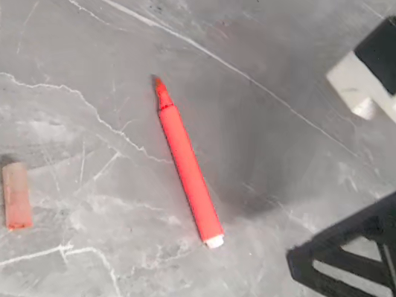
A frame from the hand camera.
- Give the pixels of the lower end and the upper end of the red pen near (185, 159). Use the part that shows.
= (216, 247) and (156, 77)
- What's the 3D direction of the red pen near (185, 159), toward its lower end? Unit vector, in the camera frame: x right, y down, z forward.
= x=0.35, y=0.92, z=-0.17
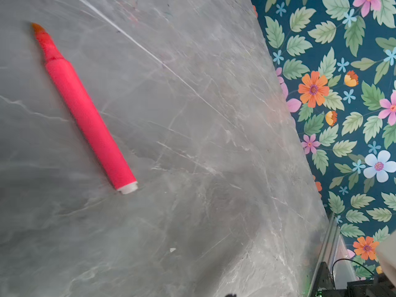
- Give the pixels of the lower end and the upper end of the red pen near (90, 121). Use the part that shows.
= (130, 192) and (32, 23)
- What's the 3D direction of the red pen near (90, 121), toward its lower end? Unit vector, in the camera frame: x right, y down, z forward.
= x=0.41, y=0.91, z=-0.09
